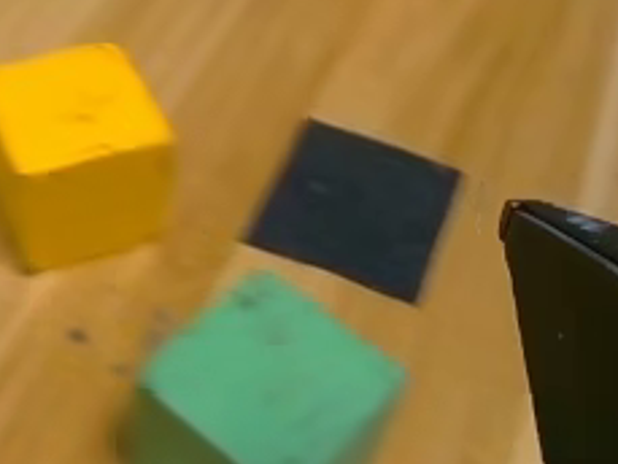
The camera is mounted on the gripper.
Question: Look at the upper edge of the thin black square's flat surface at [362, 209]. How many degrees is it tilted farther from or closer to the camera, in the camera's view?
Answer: 43 deg farther

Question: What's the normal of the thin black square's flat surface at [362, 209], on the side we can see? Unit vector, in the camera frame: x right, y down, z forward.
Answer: x=0.15, y=-0.66, z=-0.74

